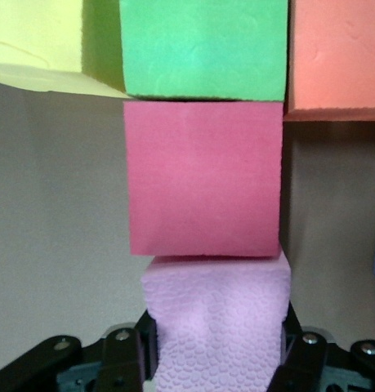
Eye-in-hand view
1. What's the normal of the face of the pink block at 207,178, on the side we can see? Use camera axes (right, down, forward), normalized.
(-0.18, 0.12, -0.98)
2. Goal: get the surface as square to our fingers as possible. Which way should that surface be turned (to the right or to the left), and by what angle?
turn it 1 deg right
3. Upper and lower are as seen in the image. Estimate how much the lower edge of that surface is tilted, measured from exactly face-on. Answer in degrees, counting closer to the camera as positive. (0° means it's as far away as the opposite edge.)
-4
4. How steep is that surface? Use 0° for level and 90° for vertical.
1 deg
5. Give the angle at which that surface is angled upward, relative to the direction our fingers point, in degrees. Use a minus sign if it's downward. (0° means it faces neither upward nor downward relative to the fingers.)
-2
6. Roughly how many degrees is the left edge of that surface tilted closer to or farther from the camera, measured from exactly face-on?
7 deg farther
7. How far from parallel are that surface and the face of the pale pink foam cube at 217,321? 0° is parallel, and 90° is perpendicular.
1 deg
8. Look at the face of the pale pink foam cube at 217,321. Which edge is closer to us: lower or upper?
upper
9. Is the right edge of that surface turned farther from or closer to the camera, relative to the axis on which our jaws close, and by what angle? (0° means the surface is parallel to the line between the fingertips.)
1 deg closer
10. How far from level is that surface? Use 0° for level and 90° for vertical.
1 deg
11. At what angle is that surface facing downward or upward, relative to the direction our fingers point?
3 deg down
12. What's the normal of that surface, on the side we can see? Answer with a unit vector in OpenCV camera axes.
(-0.18, 0.13, -0.98)
